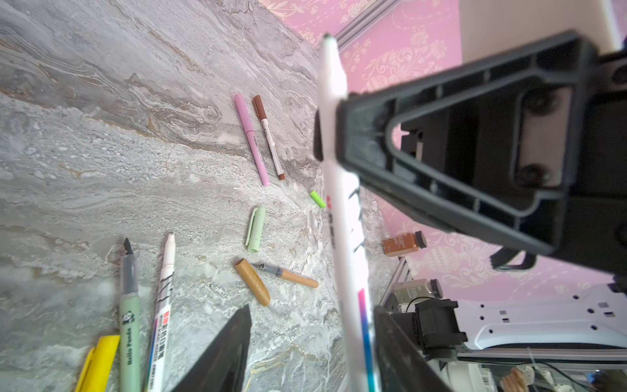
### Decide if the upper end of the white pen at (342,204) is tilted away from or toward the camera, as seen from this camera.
toward

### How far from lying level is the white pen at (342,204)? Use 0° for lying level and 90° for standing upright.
17°

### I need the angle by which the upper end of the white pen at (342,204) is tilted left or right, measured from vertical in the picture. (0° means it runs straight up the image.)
left by 7°

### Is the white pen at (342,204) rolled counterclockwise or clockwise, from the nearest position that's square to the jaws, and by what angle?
counterclockwise by 9°

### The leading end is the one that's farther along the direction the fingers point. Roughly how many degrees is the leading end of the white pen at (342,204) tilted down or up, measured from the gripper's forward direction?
up by 72°

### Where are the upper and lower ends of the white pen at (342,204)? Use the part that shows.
(320,34) and (366,391)

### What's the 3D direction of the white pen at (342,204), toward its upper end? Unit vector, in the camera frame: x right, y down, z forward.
(-0.15, -0.98, -0.16)

